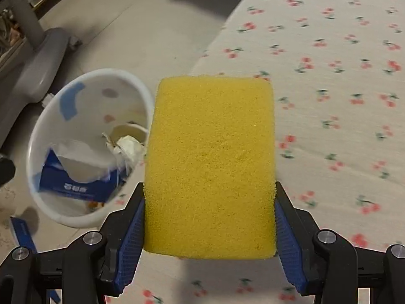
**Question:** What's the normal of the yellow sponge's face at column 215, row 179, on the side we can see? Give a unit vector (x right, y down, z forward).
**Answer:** [-0.06, -0.20, -0.98]

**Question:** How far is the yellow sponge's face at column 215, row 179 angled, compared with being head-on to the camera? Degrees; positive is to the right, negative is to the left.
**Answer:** -1

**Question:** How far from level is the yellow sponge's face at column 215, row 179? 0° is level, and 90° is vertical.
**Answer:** 17°

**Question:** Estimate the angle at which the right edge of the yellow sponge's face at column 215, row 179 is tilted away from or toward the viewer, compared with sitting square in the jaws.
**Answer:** 2° toward the viewer

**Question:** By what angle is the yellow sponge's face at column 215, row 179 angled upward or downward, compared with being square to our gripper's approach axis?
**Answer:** 33° upward

